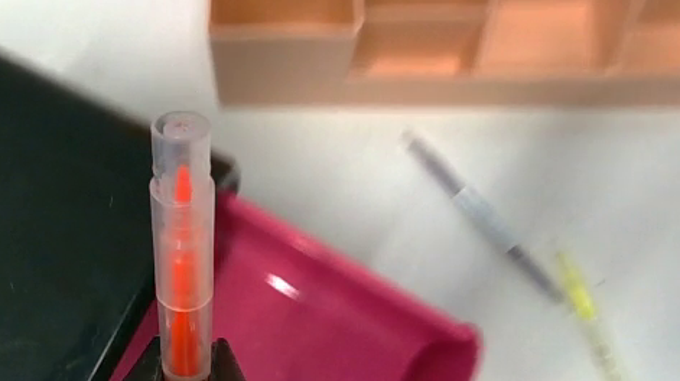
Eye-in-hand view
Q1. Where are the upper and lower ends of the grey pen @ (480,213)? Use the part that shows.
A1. (405,133) and (561,300)

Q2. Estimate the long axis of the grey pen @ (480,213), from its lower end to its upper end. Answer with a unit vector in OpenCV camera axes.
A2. (-0.65, -0.74, 0.16)

